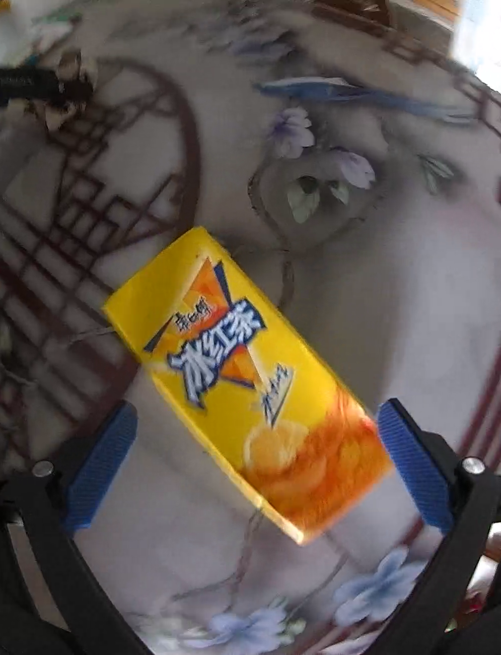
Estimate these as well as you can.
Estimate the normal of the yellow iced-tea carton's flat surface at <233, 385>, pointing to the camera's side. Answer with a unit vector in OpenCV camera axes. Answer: (-0.03, -0.13, -0.99)
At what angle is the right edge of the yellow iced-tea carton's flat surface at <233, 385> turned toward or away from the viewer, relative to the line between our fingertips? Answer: 0°.
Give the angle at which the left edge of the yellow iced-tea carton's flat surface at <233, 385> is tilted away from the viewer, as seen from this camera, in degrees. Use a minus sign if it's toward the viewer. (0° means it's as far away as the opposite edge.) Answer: 5
